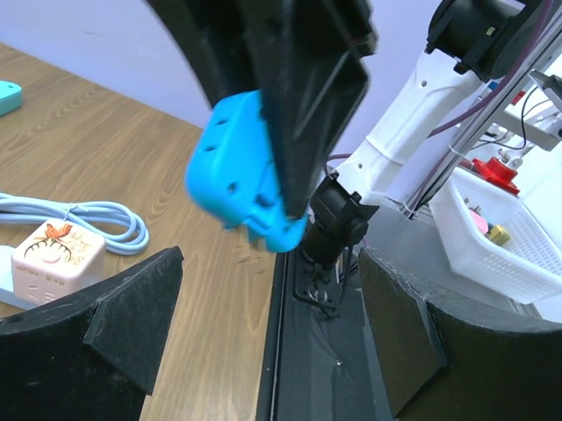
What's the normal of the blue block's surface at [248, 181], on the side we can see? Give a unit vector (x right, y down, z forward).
x=0.78, y=0.06, z=-0.62

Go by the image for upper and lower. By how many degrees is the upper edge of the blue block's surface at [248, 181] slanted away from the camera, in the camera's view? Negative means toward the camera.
0

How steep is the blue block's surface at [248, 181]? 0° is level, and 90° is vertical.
52 degrees

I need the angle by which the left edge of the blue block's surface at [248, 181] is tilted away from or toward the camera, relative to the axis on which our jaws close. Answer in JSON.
{"direction": "toward", "degrees": 52}

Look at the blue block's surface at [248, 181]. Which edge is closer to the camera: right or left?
The left edge

